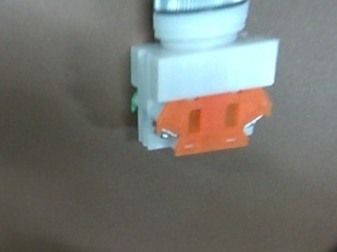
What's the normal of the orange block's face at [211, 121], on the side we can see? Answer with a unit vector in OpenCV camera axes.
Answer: x=0.41, y=0.23, z=-0.88
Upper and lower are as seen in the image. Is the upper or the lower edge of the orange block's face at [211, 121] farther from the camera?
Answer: The lower edge
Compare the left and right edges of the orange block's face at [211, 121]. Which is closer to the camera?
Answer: The left edge
